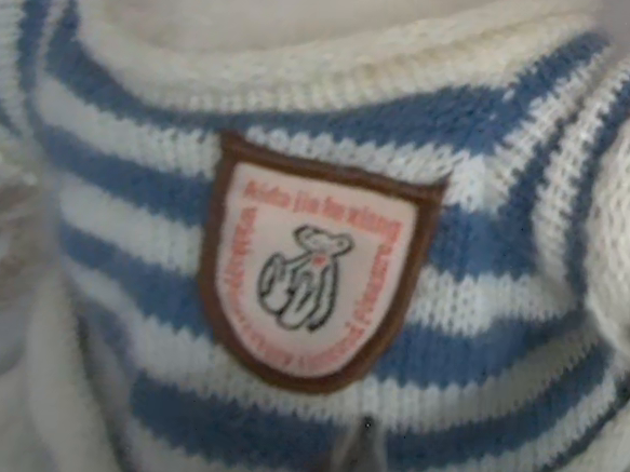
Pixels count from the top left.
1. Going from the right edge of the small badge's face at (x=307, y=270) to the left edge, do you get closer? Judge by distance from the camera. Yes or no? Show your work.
Normal (right, down, forward): [-0.43, 0.30, -0.85]
Result: no
